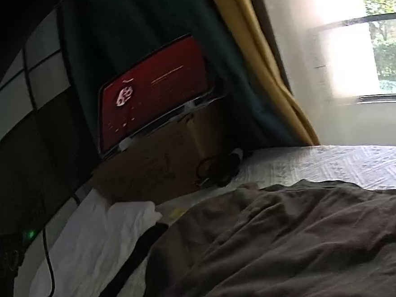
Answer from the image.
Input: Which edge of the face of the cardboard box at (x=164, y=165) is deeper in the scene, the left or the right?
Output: left
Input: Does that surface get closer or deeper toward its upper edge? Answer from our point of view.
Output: closer
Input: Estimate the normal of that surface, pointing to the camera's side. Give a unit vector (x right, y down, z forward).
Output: (-0.44, 0.37, -0.82)
